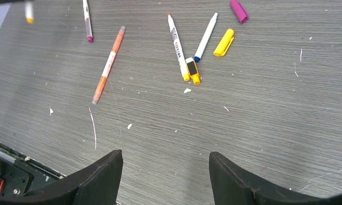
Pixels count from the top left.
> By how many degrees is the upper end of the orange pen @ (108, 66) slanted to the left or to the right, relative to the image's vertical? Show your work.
Ends: upper (123, 26); lower (94, 103)
Result: Right by 21 degrees.
